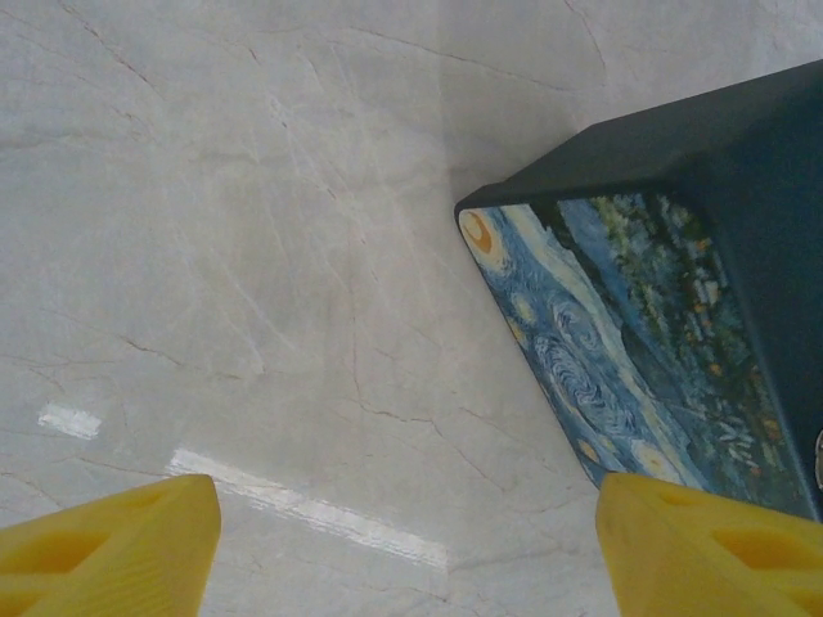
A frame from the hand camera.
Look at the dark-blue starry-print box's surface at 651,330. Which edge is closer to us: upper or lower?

the upper edge

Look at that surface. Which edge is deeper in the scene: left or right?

the left edge

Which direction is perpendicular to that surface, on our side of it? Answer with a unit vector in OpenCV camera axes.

x=-0.81, y=0.54, z=-0.24

